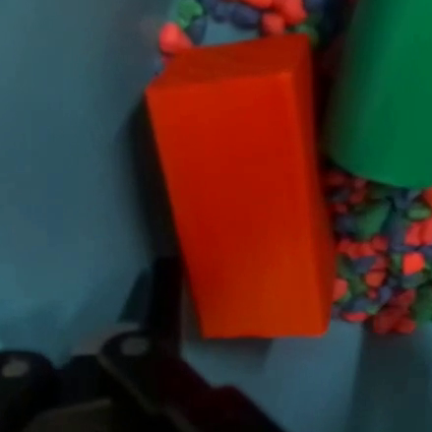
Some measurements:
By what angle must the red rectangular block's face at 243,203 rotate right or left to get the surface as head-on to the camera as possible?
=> Turn it 9 degrees right
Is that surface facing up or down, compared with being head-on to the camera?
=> Down
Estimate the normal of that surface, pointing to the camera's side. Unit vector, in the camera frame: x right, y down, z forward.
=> [-0.17, 0.44, -0.88]
